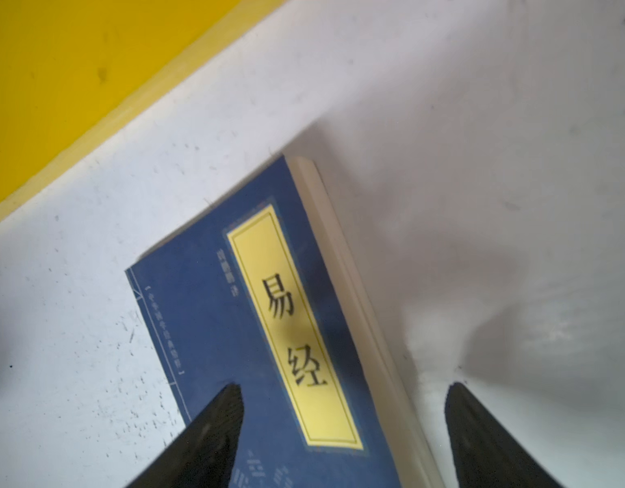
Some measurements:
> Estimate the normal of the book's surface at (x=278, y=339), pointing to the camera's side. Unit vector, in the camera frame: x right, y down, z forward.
x=-0.52, y=0.18, z=-0.84
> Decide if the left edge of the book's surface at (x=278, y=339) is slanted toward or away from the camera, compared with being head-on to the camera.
Away.
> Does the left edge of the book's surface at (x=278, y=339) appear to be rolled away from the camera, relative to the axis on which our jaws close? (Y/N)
Y
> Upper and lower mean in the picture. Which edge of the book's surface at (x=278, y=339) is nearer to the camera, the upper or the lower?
Upper.
